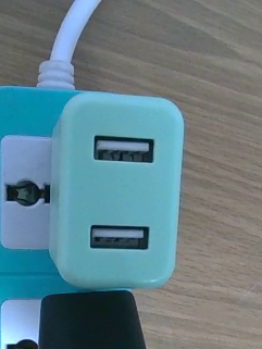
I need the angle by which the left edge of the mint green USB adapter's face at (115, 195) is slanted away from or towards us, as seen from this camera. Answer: 9° towards.
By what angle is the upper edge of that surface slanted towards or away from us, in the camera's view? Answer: 1° away.
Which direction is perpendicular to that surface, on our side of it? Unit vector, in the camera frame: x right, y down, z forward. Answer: x=0.19, y=-0.06, z=-0.98
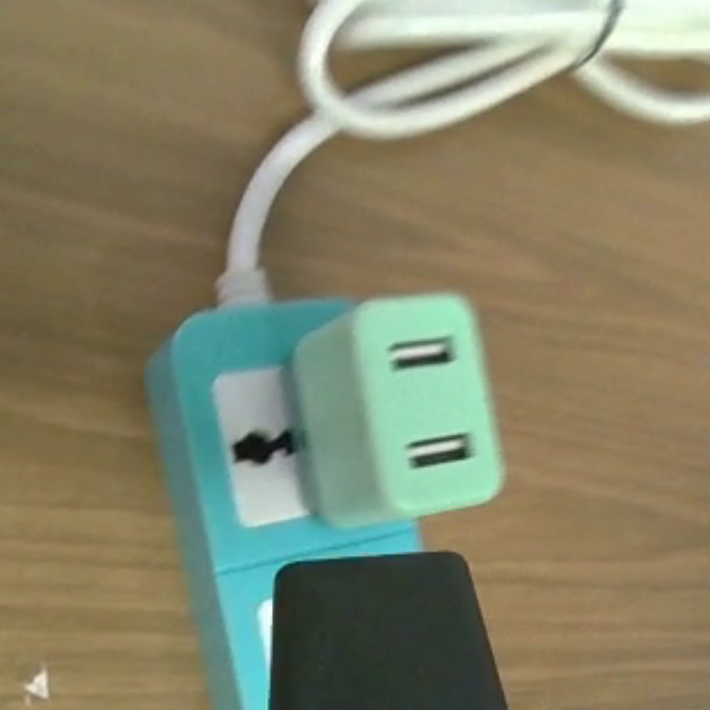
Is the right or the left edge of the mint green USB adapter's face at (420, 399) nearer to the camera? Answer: Left.
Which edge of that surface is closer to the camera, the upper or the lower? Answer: Lower.
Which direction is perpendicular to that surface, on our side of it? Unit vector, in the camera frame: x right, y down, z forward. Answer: x=0.34, y=-0.22, z=-0.91
